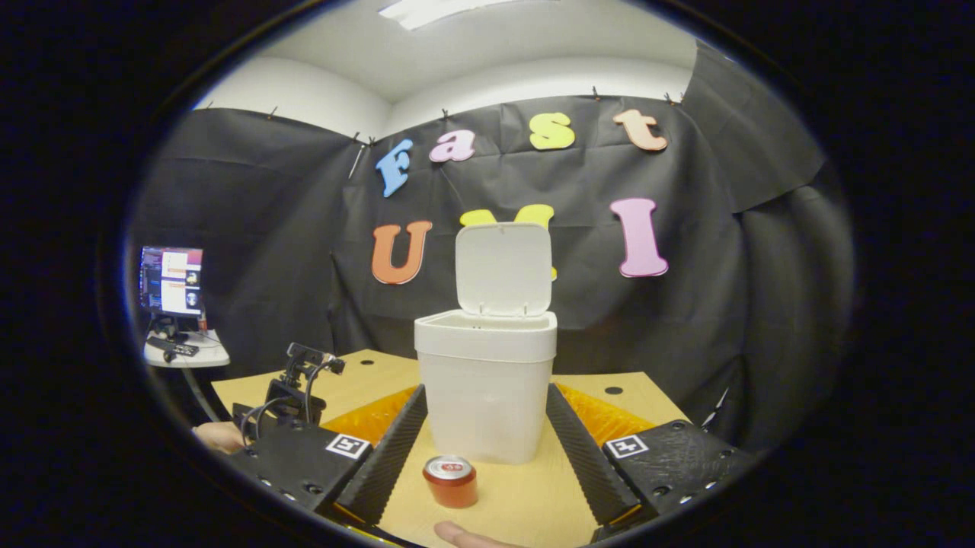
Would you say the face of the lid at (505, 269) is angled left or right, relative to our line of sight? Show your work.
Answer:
Normal (right, down, forward): (-0.25, 0.03, -0.97)
Result: Left.
